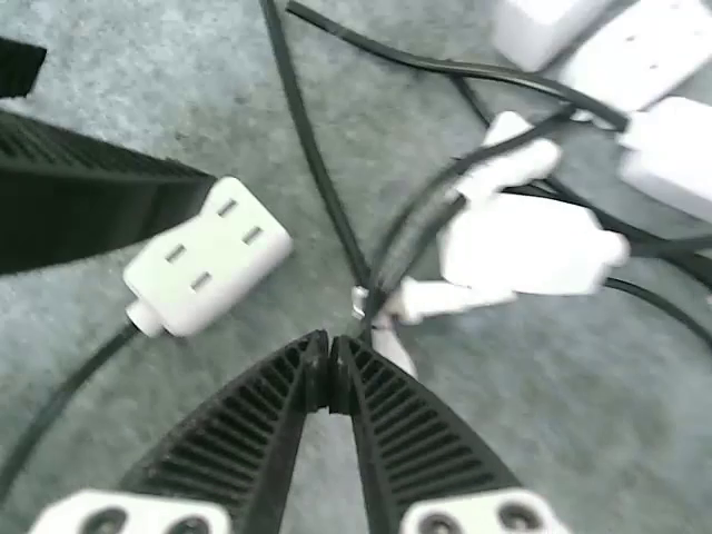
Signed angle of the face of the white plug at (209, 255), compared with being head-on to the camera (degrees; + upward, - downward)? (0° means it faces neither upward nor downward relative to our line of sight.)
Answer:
10
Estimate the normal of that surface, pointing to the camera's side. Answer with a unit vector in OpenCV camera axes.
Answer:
(0.09, -0.16, -0.98)
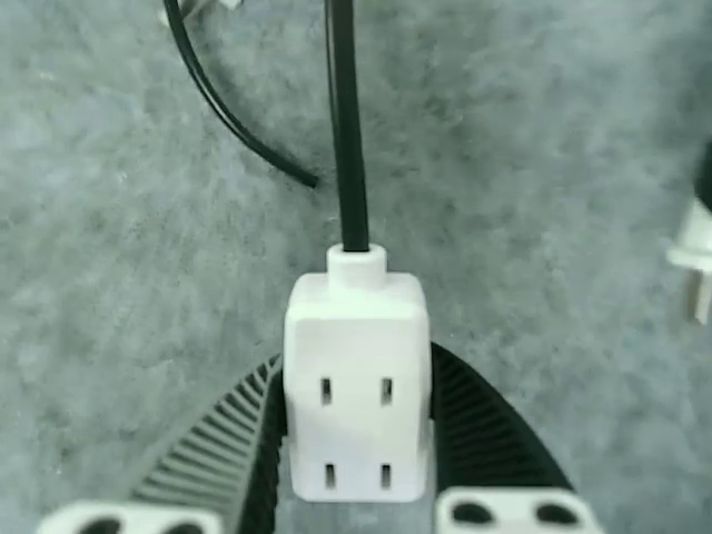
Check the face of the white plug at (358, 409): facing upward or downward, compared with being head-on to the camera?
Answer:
downward
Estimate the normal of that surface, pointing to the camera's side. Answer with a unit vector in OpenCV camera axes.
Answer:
(-0.05, 0.26, -0.96)
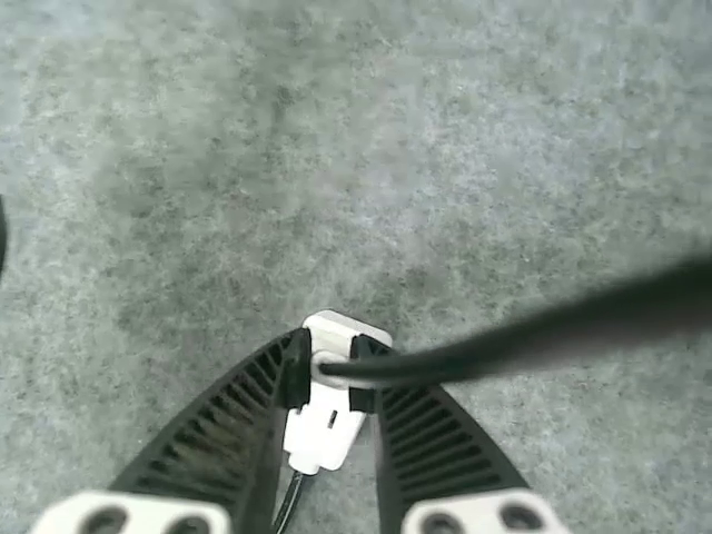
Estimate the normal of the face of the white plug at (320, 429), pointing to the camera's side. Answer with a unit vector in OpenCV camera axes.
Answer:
(-0.18, 0.09, -0.98)
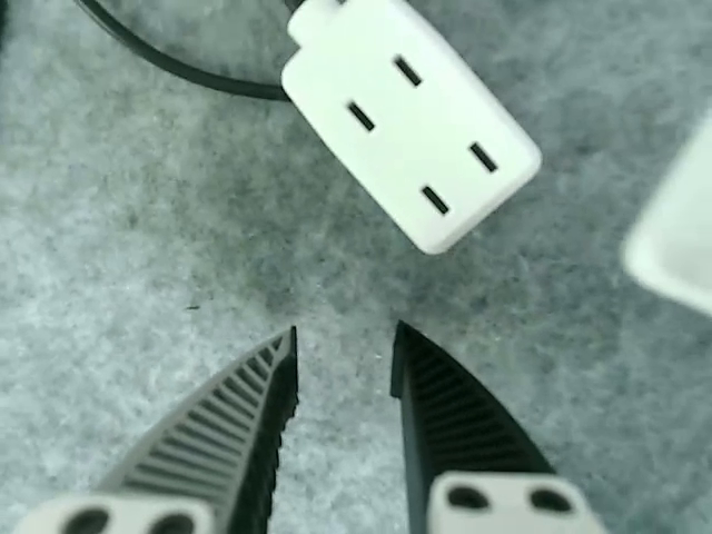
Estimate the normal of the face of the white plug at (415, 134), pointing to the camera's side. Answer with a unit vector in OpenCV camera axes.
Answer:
(-0.15, 0.24, -0.96)
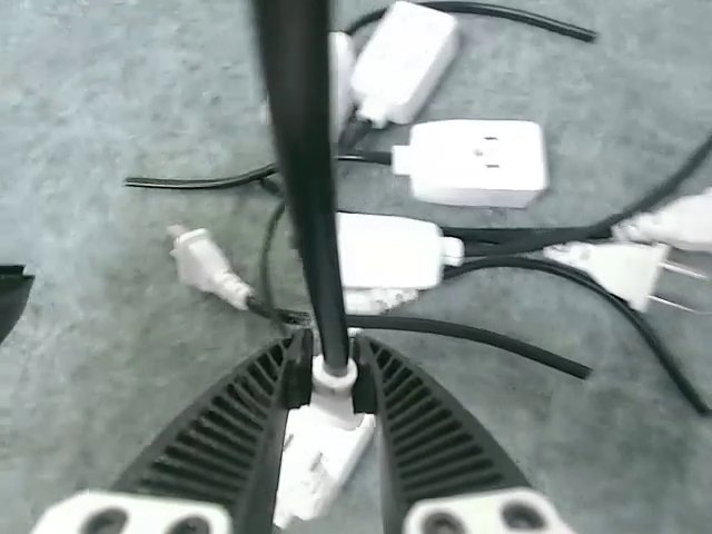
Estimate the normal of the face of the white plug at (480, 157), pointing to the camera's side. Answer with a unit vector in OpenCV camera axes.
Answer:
(-0.11, -0.22, -0.97)
